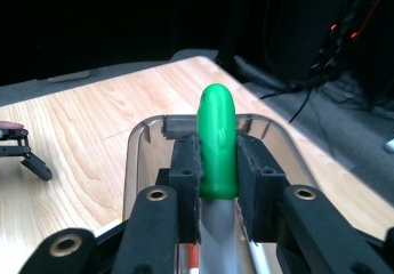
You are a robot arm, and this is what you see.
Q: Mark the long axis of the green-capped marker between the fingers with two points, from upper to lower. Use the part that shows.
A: x=213, y=83 and x=221, y=198
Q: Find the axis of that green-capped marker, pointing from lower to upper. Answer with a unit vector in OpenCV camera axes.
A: [-0.03, -0.93, 0.37]
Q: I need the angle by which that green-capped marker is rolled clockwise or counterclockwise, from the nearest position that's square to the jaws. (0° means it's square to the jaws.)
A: Counterclockwise by 2 deg
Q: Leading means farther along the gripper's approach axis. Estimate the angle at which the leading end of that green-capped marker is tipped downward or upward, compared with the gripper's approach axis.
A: Upward by 50 deg
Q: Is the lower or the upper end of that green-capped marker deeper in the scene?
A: The upper end
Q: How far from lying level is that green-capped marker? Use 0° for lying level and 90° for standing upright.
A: 21 deg
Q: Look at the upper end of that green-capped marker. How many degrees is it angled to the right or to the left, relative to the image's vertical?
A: To the left by 4 deg
